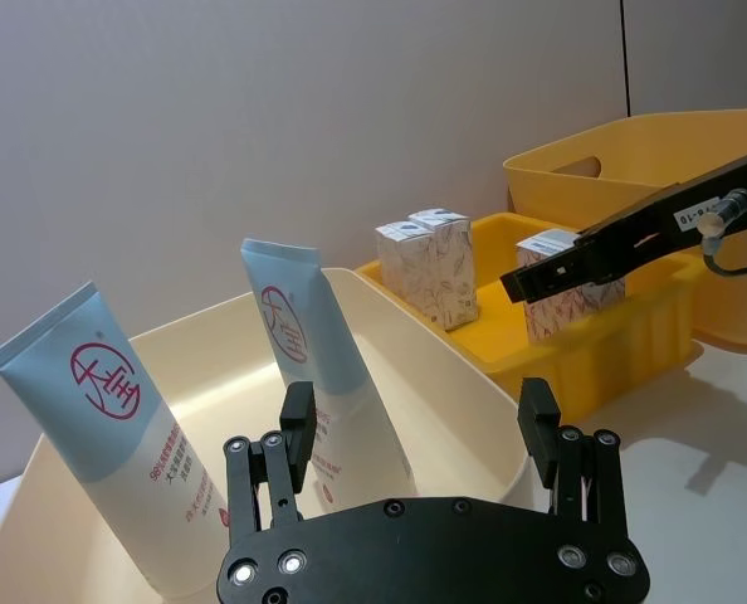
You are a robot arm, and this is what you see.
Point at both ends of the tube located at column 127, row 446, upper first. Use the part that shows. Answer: column 40, row 302 and column 213, row 586
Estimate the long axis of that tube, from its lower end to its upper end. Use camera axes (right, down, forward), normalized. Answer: [-0.36, -0.90, -0.25]
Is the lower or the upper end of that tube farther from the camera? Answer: Lower
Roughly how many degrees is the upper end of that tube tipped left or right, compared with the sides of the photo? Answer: Left by 31 degrees
